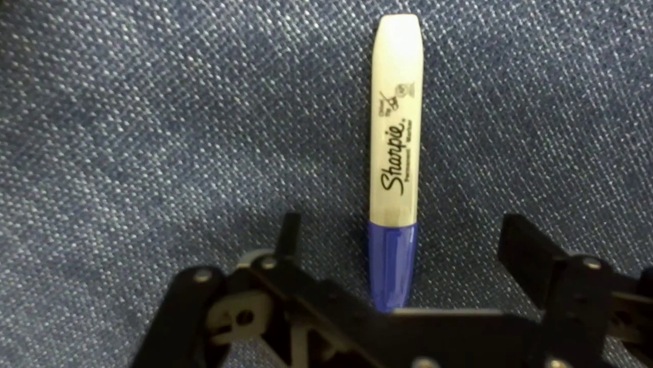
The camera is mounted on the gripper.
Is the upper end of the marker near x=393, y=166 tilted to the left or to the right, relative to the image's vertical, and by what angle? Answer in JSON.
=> {"direction": "right", "degrees": 1}
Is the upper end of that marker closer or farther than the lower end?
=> closer
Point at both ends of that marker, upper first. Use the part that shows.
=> x=396, y=14 and x=391, y=312
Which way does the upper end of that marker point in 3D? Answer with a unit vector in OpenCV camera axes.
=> x=-0.05, y=-0.93, z=-0.35
